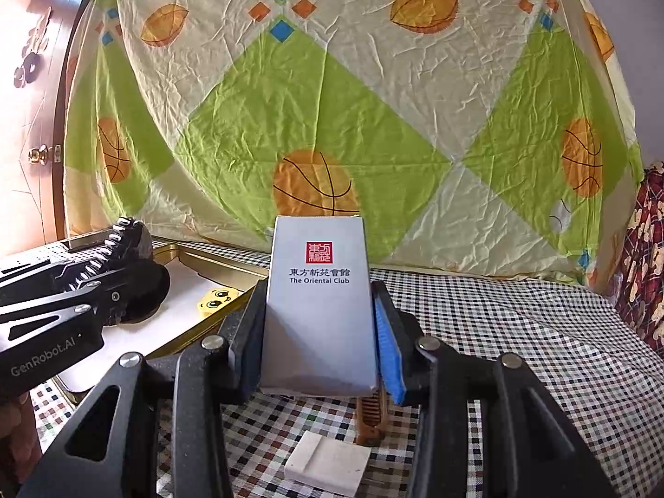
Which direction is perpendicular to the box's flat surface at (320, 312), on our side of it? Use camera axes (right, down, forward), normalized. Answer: (0.03, -0.52, -0.86)
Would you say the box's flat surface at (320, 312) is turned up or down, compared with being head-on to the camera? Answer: up
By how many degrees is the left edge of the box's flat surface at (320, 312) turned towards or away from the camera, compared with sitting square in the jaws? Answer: 1° away from the camera
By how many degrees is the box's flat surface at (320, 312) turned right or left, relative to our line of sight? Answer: 0°
